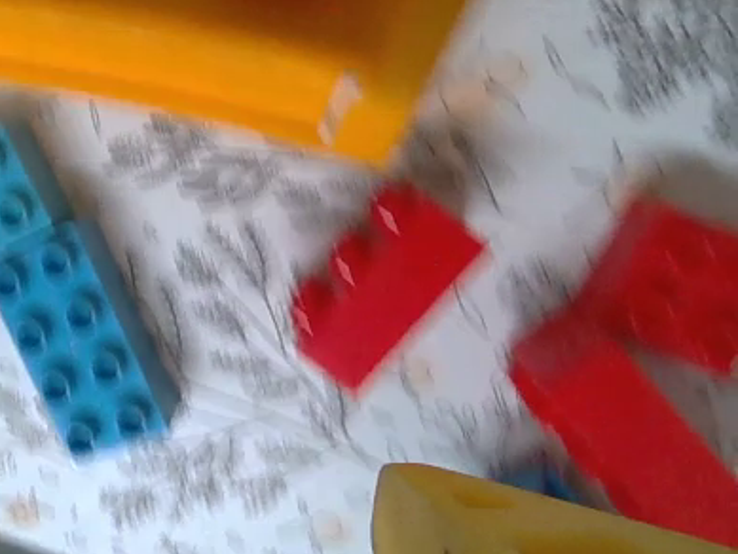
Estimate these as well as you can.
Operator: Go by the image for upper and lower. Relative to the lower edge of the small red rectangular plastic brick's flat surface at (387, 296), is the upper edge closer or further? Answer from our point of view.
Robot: closer
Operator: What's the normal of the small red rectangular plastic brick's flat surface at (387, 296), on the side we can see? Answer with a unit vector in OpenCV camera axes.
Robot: (0.04, 0.23, -0.97)
